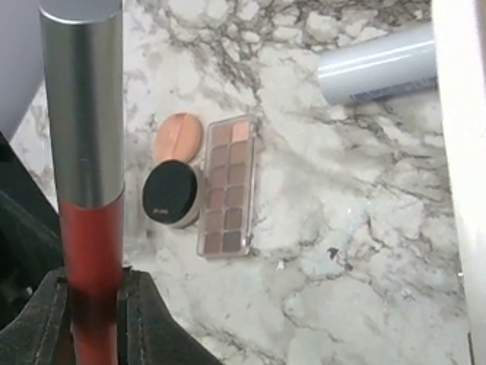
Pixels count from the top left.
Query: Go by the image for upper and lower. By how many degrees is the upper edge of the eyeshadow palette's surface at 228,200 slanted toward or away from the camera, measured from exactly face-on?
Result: away by 18 deg
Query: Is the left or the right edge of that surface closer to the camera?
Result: right
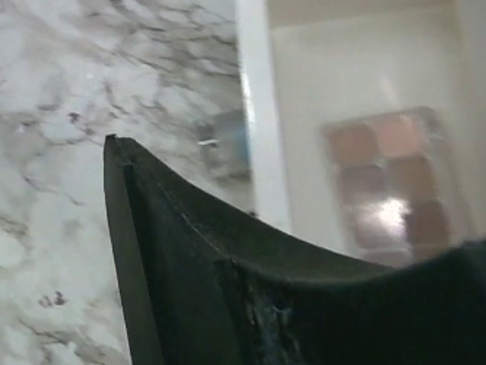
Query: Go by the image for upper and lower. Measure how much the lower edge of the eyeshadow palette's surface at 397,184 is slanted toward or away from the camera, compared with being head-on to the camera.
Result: toward by 5 deg
